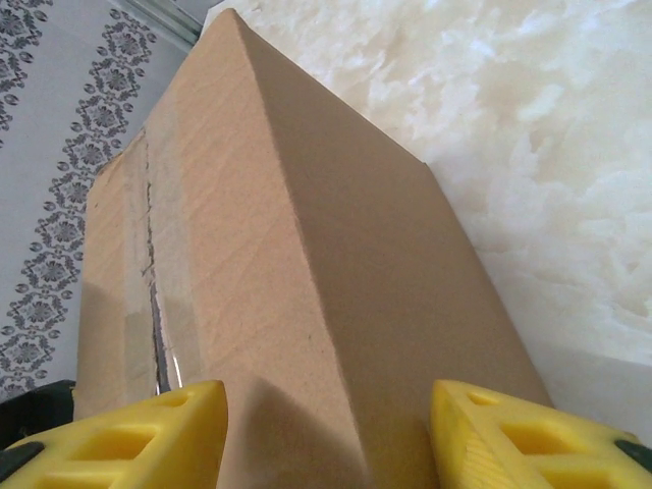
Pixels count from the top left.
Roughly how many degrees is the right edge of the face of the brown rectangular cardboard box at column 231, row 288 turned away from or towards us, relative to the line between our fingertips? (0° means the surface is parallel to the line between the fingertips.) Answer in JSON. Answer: {"direction": "towards", "degrees": 42}
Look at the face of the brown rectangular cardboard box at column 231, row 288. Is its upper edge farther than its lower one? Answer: Yes.
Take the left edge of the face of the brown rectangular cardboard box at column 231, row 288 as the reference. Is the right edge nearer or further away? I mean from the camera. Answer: Nearer.
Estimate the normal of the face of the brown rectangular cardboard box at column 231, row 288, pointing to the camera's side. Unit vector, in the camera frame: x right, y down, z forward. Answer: [-0.66, -0.22, -0.71]
